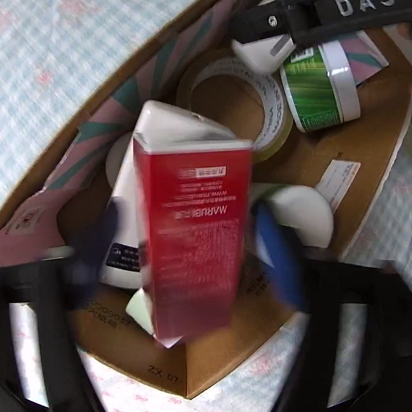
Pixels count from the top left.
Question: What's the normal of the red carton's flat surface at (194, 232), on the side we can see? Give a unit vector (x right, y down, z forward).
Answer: x=0.18, y=0.38, z=-0.91

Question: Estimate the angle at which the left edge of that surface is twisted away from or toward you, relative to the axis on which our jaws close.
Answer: 6° toward me

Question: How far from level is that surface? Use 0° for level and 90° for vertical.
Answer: 16°

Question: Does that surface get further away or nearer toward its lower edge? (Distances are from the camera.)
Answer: further away

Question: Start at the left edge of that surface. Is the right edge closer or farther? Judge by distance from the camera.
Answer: farther

